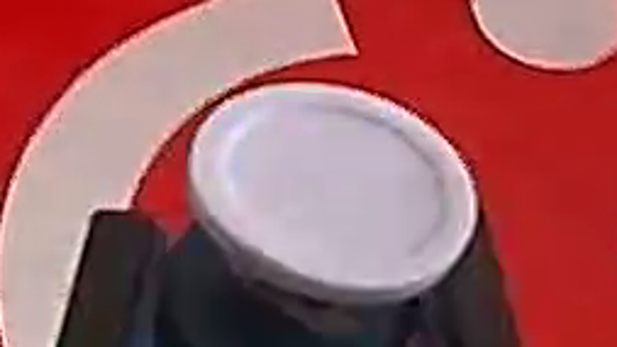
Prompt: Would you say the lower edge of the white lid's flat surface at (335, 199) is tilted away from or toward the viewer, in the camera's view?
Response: Toward the viewer

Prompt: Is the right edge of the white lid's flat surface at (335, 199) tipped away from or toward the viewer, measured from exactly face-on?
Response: Away from the viewer

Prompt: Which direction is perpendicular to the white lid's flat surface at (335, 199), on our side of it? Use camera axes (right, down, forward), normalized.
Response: [0.21, -0.61, -0.77]

